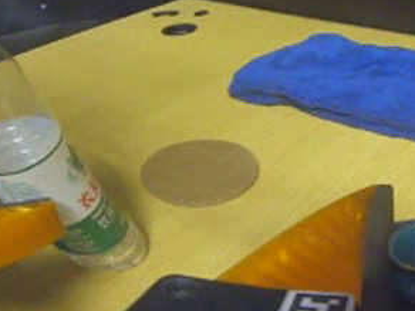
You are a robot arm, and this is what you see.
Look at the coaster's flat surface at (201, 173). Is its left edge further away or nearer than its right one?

Further away

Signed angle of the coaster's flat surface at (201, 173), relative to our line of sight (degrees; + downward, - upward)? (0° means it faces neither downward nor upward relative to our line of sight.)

-49

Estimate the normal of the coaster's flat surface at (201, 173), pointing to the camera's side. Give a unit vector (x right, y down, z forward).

(-0.21, -0.76, -0.61)

